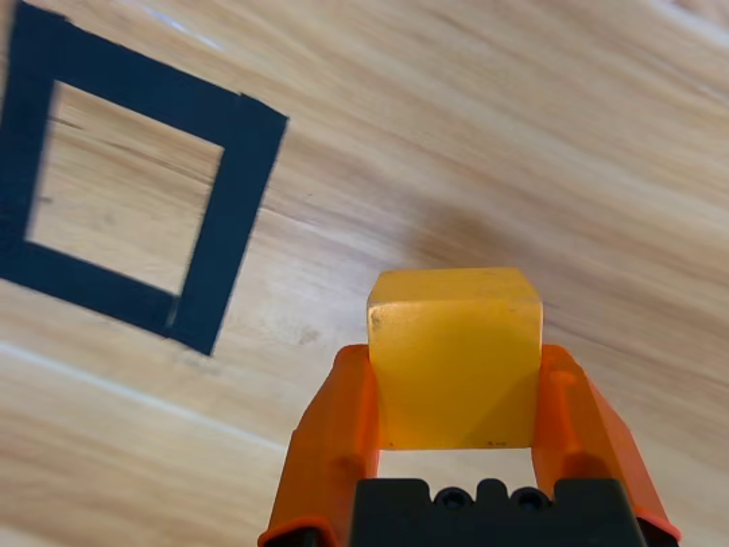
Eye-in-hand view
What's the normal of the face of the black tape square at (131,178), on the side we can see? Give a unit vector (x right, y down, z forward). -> [-0.13, 0.17, -0.98]
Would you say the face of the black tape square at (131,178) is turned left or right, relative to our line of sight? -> Left
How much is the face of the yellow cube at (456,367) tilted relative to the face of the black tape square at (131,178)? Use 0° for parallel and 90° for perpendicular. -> 6°
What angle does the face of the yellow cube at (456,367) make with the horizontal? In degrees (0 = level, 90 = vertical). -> 6°
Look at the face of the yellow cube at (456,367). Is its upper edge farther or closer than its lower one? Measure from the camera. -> Closer
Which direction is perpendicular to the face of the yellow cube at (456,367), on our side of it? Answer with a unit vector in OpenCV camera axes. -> [-0.15, 0.27, -0.95]
